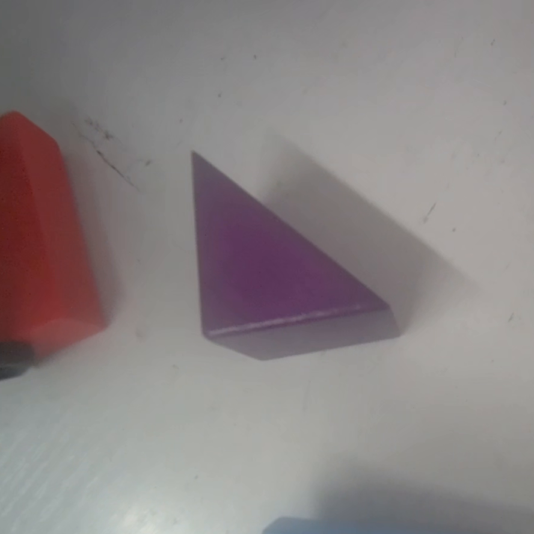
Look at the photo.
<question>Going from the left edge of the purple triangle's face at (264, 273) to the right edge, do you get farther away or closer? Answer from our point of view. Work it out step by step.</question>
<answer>Normal (right, down, forward): x=-0.27, y=-0.33, z=-0.90
Result: closer</answer>
